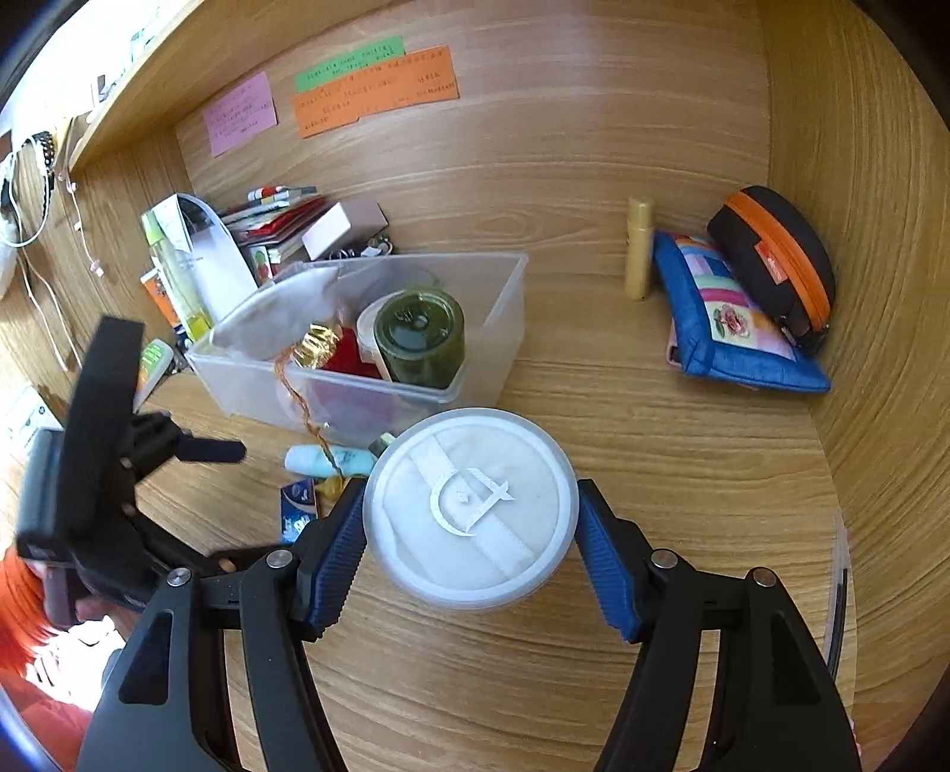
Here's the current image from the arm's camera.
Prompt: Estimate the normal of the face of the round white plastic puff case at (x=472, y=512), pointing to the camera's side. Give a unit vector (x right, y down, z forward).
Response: x=-0.06, y=-0.63, z=-0.78

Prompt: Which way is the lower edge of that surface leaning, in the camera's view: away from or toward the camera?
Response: Toward

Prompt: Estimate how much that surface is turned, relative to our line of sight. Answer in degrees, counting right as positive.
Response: -4

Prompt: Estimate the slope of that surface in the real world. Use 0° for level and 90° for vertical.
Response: 10°

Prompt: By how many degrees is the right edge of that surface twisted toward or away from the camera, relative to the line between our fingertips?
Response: 4° toward

